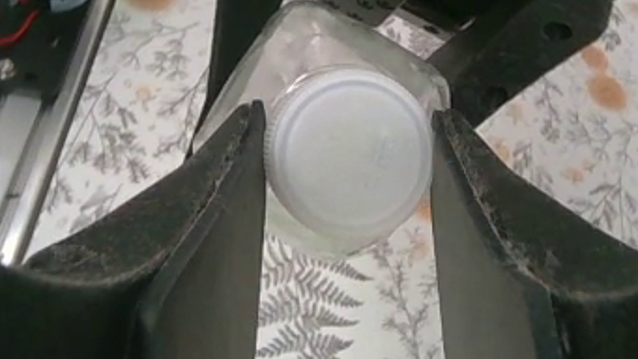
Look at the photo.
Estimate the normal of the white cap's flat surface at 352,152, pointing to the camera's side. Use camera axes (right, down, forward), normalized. (0.11, 0.12, -0.99)
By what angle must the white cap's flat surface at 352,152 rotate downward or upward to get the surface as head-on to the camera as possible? Turn it up by 5 deg
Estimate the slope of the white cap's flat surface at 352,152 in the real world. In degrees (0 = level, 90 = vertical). 37 deg
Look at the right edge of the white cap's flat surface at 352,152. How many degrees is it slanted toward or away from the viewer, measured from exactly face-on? Away by 9 deg
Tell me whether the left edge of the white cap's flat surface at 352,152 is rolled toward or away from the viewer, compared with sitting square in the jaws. Toward
